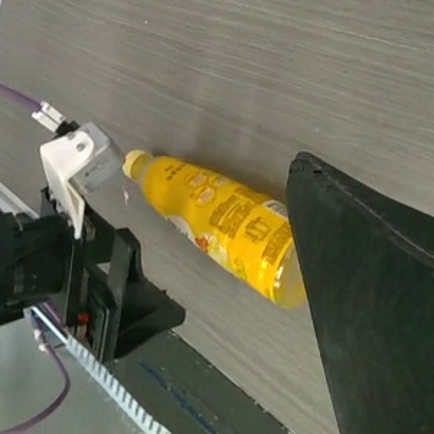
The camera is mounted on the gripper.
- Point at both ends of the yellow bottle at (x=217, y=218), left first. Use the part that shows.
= (x=130, y=152) and (x=311, y=289)
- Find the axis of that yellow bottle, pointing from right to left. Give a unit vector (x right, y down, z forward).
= x=-0.61, y=-0.45, z=0.66
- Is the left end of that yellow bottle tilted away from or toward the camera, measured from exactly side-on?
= Away from the camera.
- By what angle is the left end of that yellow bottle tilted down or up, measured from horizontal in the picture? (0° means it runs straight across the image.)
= 37 degrees up.
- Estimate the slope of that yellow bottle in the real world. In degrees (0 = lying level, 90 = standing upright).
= 12 degrees.
